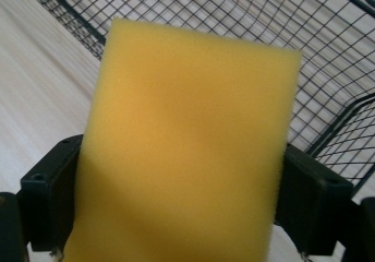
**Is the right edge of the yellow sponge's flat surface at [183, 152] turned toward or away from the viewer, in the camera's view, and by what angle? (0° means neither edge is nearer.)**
away by 5 degrees

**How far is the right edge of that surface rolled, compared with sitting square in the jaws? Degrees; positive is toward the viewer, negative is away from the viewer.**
4

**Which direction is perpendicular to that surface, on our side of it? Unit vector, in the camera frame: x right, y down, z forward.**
x=0.11, y=0.00, z=-0.99

